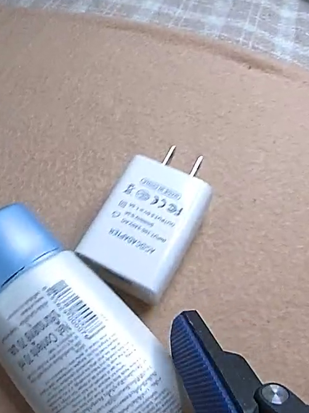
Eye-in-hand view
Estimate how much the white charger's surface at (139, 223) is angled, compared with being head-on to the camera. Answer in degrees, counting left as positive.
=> 3
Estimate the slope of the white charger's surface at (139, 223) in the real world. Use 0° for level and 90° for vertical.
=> 2 deg
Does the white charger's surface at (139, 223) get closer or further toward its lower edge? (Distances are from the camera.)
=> Closer
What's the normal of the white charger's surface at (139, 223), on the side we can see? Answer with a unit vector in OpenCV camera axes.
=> (-0.02, -0.46, -0.89)
